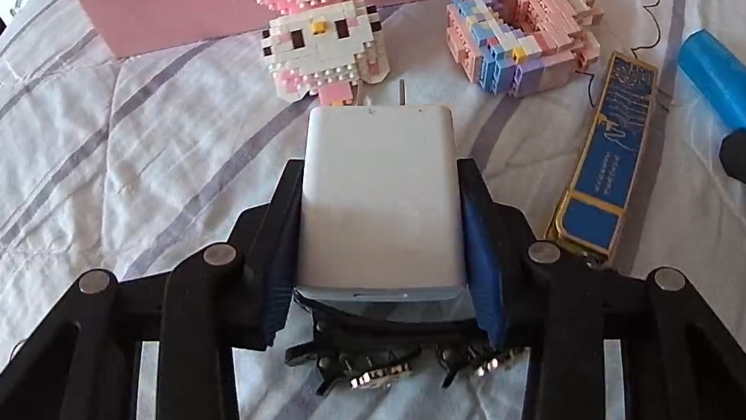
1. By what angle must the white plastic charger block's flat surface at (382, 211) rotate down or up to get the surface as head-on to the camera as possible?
turn it down by 18°
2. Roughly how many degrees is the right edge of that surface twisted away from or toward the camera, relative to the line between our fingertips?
toward by 8°
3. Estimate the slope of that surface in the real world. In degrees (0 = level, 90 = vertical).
5°
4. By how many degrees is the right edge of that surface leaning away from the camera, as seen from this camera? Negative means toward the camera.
-7
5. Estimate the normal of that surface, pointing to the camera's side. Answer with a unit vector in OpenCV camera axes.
(-0.13, -0.32, -0.94)
